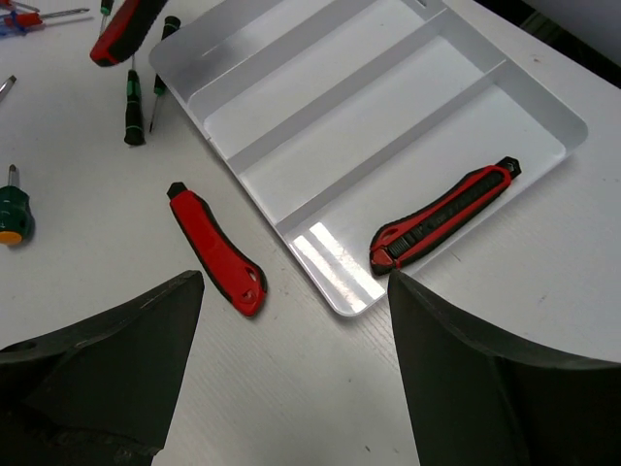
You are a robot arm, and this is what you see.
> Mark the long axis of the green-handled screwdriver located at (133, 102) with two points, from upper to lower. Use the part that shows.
(132, 55) and (135, 146)
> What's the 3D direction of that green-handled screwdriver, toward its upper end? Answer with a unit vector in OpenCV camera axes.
x=-0.20, y=-0.90, z=0.39
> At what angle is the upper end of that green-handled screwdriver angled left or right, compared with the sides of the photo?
Left by 2 deg.
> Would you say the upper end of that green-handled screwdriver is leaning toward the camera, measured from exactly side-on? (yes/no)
No.
